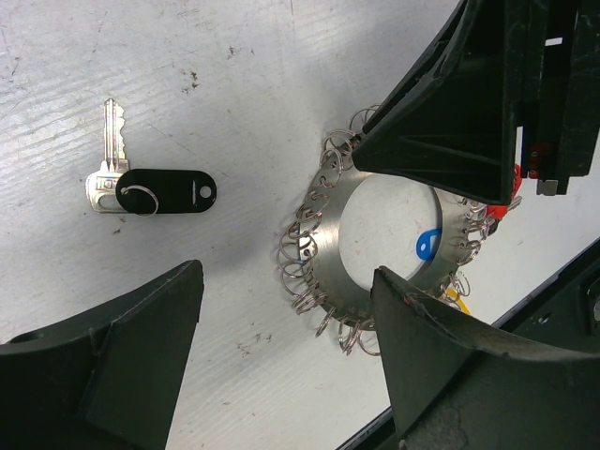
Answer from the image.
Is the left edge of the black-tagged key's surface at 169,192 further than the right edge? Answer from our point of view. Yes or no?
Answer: no
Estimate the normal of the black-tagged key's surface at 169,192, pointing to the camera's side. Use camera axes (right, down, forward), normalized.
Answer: [0.49, 0.13, -0.86]
